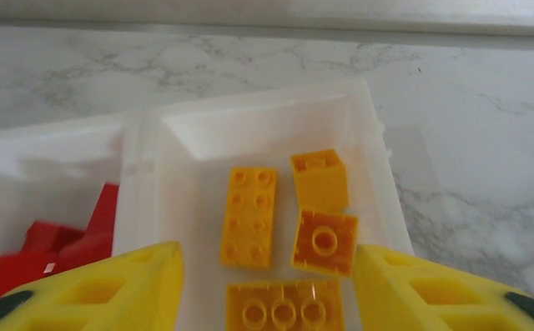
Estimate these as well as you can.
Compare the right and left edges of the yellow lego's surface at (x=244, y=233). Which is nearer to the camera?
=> Right
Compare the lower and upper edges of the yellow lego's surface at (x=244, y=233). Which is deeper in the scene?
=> Upper
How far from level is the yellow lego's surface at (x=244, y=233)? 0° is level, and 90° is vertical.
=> 4 degrees
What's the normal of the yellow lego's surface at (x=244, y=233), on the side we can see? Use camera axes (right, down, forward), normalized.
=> [-0.09, -0.42, -0.90]
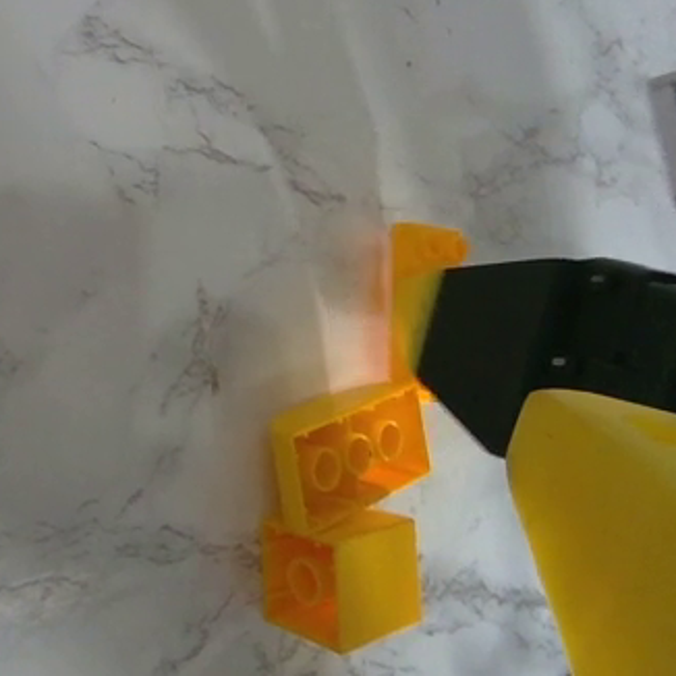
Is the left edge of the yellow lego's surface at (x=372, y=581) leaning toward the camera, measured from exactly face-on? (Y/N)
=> Y
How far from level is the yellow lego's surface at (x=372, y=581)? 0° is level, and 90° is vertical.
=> 3 degrees
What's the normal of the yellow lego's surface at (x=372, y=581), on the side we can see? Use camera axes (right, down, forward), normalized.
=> [0.73, 0.05, -0.68]
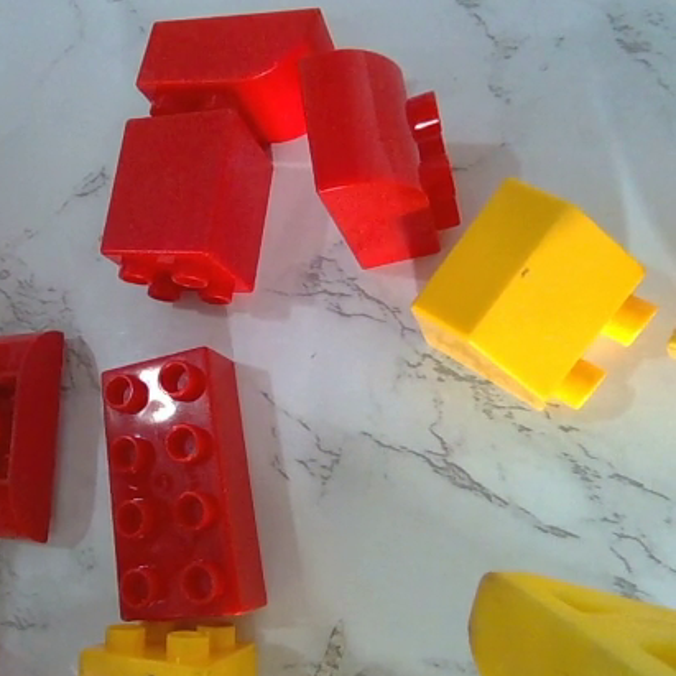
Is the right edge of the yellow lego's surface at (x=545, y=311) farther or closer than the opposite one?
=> Farther
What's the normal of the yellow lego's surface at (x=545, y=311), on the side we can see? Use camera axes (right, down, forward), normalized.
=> [0.42, 0.23, -0.88]
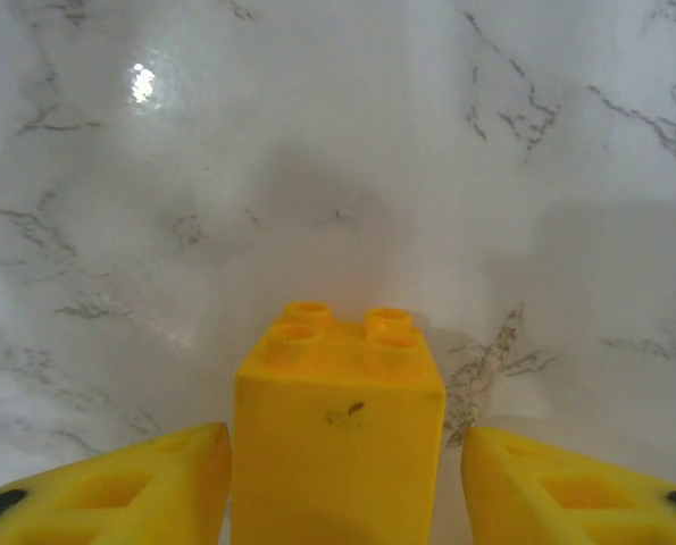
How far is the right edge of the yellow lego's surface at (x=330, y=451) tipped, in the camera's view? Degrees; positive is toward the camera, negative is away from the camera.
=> 7
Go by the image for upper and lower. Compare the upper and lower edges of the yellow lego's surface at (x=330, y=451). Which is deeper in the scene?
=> Lower
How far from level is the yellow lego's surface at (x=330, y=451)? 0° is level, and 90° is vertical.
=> 1 degree
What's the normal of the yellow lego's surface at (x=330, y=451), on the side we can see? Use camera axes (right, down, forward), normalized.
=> [-0.08, 0.17, -0.98]
